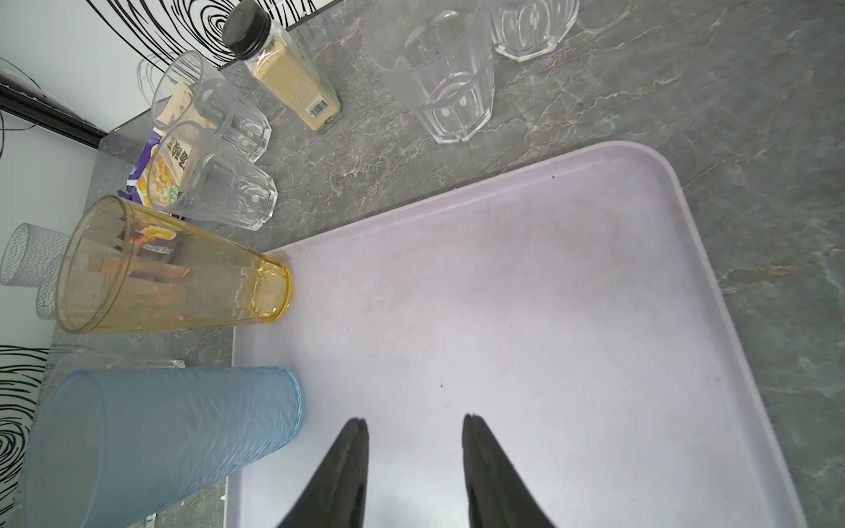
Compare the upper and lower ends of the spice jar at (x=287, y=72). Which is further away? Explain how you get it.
Ends: upper (x=230, y=12); lower (x=332, y=120)
Axis, lower to upper (right, down, forward): [-0.39, -0.26, -0.89]
Result: Lower
